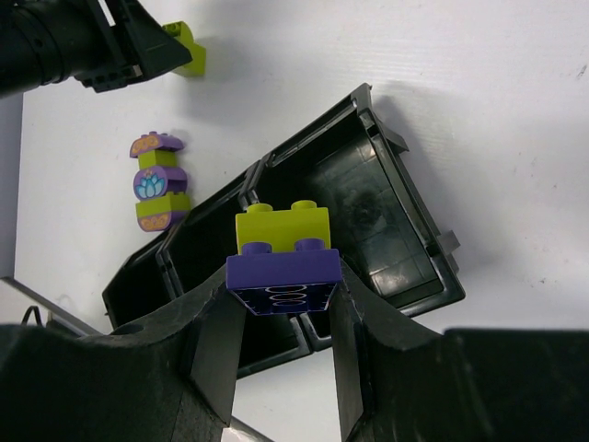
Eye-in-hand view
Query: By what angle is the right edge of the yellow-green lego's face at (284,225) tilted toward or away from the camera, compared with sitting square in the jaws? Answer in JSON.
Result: {"direction": "away", "degrees": 2}
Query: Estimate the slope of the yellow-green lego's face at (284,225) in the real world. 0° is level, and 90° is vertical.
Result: 37 deg
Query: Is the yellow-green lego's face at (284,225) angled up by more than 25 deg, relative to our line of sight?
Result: no
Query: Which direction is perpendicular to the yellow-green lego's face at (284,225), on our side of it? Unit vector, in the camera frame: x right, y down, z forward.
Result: [0.01, -0.29, -0.96]
